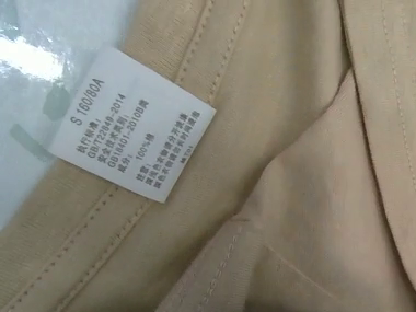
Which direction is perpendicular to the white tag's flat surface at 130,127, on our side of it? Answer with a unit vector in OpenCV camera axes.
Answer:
(0.20, 0.04, -0.98)
